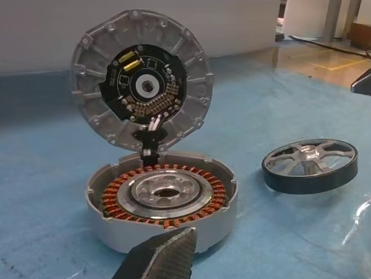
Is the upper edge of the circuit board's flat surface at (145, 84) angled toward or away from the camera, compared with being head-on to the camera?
toward
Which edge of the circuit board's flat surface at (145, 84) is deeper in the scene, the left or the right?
right
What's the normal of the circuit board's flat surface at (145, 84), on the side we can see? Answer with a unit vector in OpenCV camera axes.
(0.28, 0.34, -0.90)
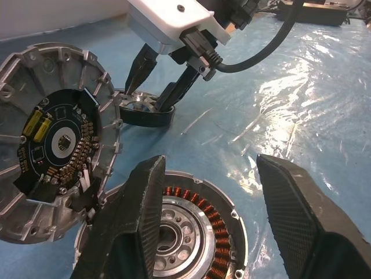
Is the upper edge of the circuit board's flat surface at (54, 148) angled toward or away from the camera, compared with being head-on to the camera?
toward
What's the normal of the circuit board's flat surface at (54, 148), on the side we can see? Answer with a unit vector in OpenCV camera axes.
(0.95, 0.15, -0.28)
